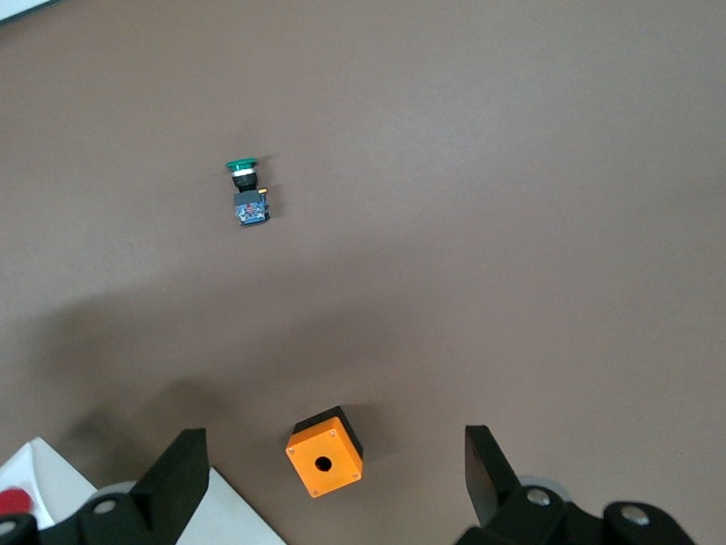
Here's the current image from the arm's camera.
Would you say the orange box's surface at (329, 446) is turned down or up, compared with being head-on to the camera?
Down.
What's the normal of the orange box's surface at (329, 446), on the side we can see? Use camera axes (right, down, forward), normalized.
x=-0.05, y=0.17, z=-0.98
